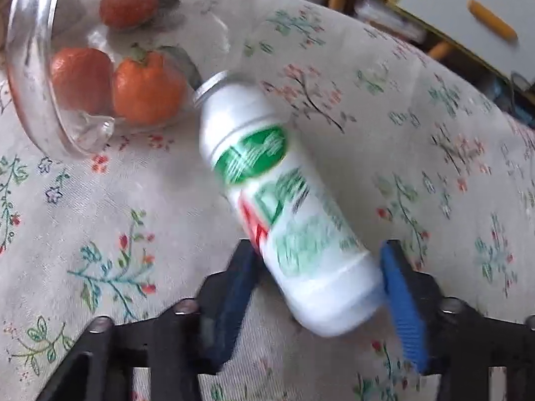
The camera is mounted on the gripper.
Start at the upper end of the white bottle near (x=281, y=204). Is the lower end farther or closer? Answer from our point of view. closer
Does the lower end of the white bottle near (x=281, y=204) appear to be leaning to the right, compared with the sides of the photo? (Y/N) Y
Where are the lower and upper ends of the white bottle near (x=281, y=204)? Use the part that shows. (x=359, y=326) and (x=210, y=78)
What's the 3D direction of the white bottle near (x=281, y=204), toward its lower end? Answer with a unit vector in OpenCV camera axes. x=0.49, y=0.84, z=-0.21
